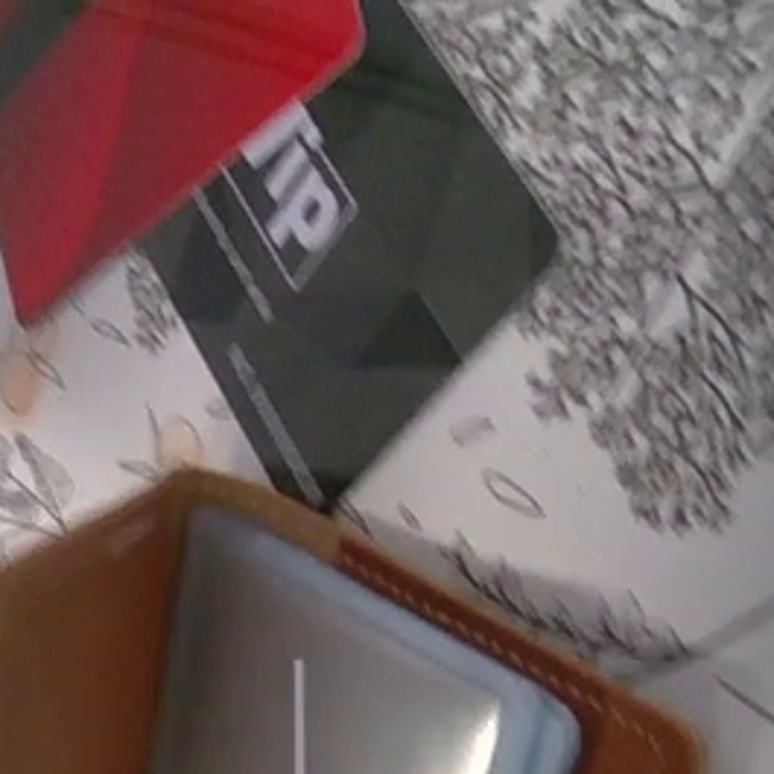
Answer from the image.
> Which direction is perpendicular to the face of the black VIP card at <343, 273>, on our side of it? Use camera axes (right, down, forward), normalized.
[-0.67, -0.04, -0.74]
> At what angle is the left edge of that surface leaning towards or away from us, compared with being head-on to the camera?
Away by 44°.
